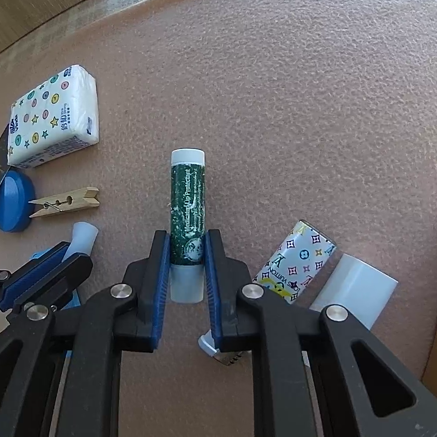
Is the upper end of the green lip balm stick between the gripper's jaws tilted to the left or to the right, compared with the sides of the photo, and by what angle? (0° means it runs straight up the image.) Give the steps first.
Ends: upper (187, 148); lower (186, 303)
Result: Right by 1°.
